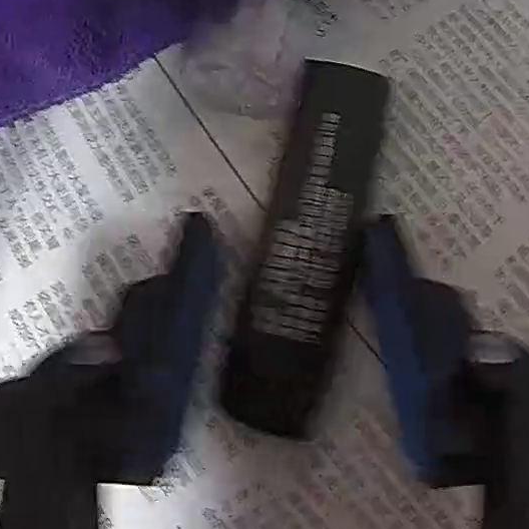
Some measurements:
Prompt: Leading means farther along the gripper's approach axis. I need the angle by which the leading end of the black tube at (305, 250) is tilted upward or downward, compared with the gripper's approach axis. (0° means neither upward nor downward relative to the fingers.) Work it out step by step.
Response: Ends: upper (348, 65); lower (258, 432)
Axis, lower to upper (right, down, forward): x=0.25, y=-0.96, z=0.15
Fingers: x=0.02, y=-0.54, z=0.84
Result: 48° upward.

